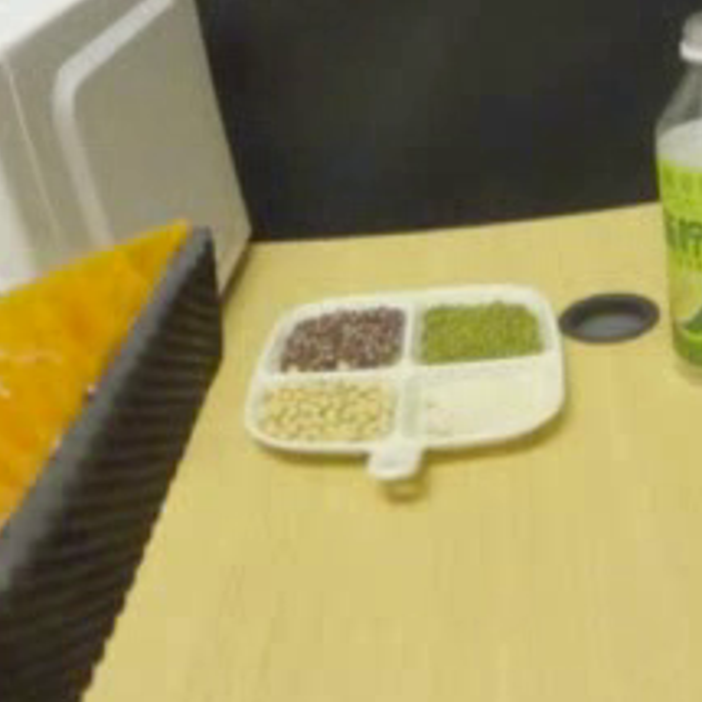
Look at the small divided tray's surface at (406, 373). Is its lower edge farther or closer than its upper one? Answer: Closer.
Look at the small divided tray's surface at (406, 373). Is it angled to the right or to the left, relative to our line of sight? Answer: Left.
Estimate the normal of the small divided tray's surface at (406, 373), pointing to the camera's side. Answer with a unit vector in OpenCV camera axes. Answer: x=-0.17, y=-0.81, z=-0.57
